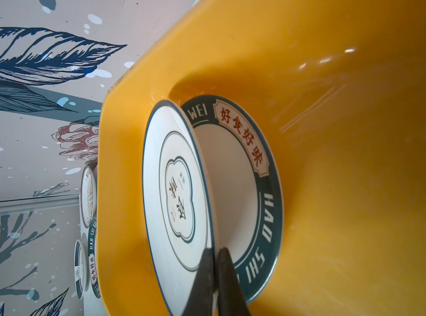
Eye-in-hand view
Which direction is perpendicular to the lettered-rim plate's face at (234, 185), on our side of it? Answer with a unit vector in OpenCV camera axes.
[-0.60, -0.05, -0.79]

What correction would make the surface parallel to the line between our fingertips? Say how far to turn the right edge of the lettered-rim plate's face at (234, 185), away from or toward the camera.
turn it 37° away from the camera

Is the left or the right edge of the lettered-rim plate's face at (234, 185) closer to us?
the right edge

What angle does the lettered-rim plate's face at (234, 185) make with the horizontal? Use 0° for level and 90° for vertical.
9°

